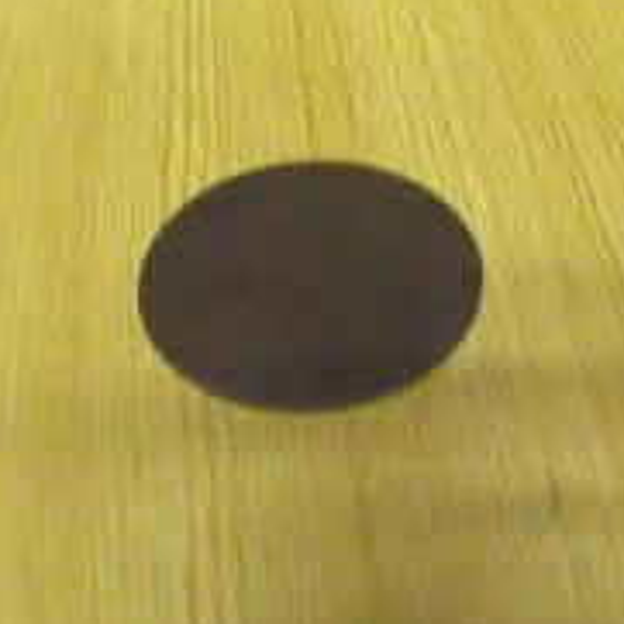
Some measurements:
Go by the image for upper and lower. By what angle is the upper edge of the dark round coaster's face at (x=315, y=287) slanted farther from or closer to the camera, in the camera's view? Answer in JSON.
{"direction": "farther", "degrees": 38}
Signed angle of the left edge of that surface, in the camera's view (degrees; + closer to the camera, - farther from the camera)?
-3
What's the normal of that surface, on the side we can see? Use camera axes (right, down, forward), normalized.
[-0.04, -0.59, -0.80]
